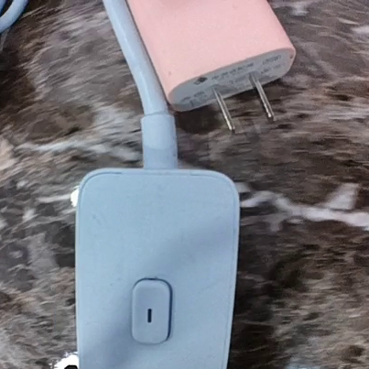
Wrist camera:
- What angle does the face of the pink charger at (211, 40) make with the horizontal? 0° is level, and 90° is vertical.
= 3°
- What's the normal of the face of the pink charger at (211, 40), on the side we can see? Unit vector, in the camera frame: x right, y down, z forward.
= x=-0.15, y=-0.01, z=-0.99
